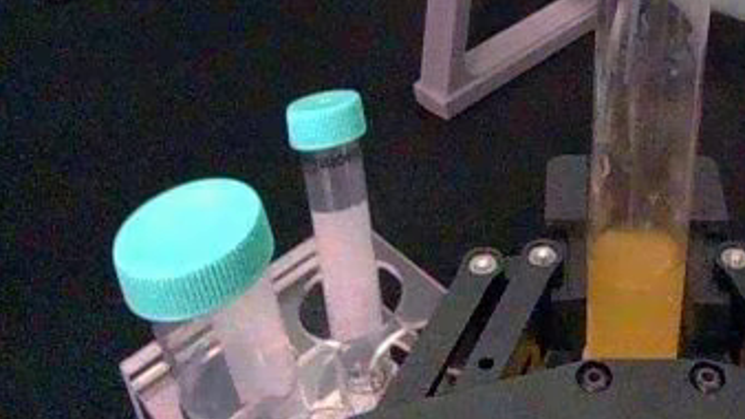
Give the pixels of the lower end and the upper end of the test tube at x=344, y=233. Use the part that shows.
x=367, y=387 and x=323, y=92
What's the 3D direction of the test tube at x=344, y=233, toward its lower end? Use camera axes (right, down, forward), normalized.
[0.18, 0.94, 0.29]
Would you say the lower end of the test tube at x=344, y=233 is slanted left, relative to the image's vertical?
No.
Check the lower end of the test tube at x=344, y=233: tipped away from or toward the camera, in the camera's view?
Away from the camera.
